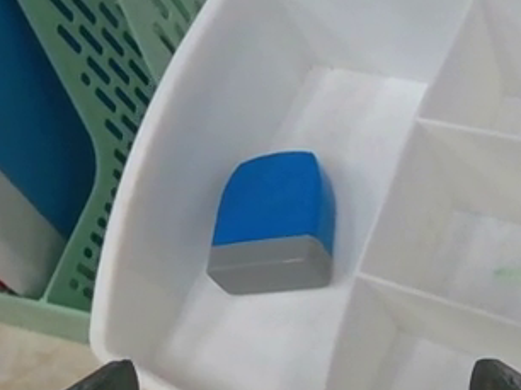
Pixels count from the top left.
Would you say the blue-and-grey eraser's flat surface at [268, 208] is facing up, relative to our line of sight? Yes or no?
Yes

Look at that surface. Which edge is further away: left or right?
The left edge

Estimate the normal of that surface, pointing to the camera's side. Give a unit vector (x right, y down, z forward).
(-0.42, -0.56, -0.72)

